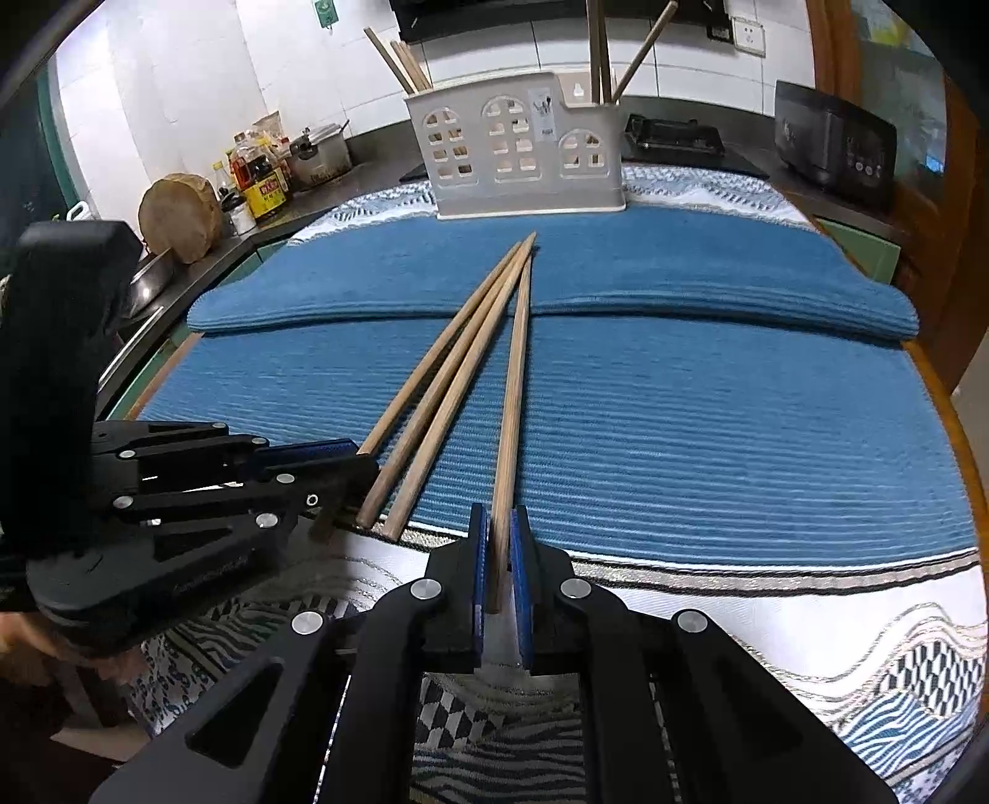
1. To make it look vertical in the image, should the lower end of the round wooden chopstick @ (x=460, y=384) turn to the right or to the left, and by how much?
Turn it 26 degrees right
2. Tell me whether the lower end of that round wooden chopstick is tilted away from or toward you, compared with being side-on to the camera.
Toward
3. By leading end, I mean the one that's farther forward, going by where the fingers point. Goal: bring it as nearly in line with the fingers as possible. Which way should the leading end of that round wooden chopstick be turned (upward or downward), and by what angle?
Turn it 42 degrees down
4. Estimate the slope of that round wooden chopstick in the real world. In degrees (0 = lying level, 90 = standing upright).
4 degrees
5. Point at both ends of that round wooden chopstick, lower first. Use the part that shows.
(x=389, y=538) and (x=535, y=233)
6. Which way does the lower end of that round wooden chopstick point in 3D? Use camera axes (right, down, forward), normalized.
x=-0.31, y=0.77, z=-0.56
